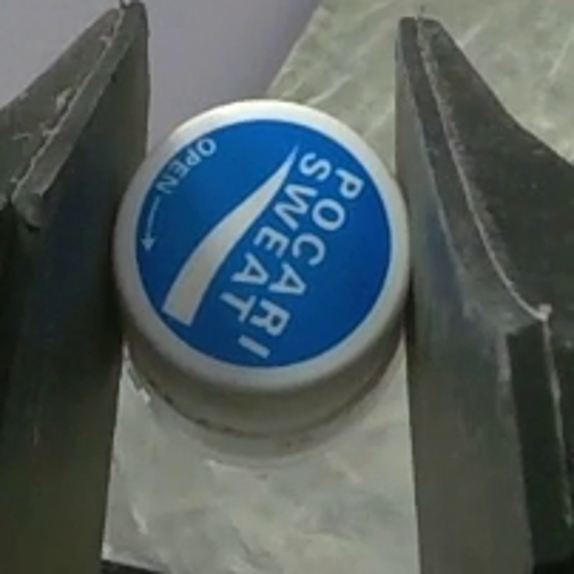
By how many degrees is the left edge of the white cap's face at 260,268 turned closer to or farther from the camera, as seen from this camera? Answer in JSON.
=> {"direction": "farther", "degrees": 4}
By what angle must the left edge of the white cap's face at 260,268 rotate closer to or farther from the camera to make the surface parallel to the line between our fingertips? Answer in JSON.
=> {"turn": "closer", "degrees": 1}
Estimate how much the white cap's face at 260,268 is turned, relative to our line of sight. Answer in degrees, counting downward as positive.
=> -18
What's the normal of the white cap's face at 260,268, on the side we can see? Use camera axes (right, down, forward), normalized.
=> (-0.04, -0.30, -0.95)
